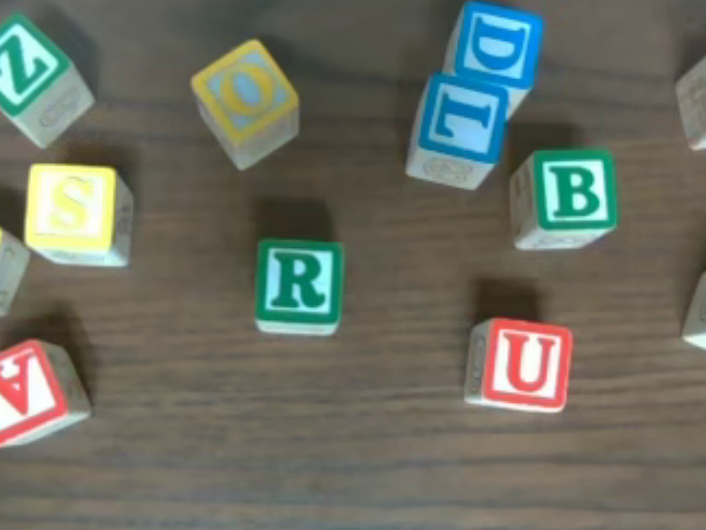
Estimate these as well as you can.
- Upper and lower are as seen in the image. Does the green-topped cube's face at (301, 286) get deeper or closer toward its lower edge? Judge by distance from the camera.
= closer
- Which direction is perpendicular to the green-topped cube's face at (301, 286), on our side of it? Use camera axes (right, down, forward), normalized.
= x=0.09, y=-0.19, z=-0.98
